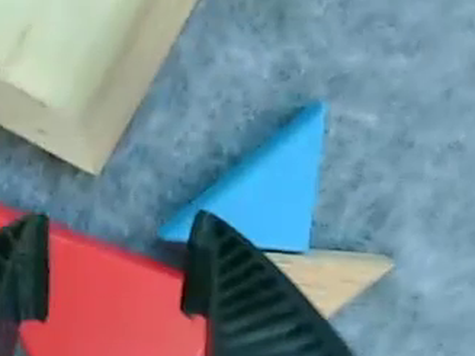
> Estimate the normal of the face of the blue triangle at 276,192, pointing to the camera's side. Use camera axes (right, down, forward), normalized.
[0.22, 0.19, -0.96]
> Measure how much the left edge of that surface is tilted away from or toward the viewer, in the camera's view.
toward the viewer by 16°
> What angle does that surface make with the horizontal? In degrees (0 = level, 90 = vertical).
3°
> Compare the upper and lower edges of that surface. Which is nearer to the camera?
the upper edge
